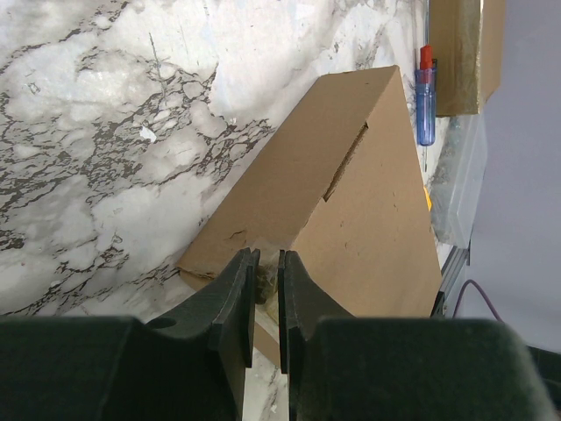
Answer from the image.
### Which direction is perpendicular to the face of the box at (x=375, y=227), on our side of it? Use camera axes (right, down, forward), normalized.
(0.78, 0.10, -0.62)

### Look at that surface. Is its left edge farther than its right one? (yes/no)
No

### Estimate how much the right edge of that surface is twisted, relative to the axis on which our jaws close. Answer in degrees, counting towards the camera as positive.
-52

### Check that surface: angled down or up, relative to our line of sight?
Down

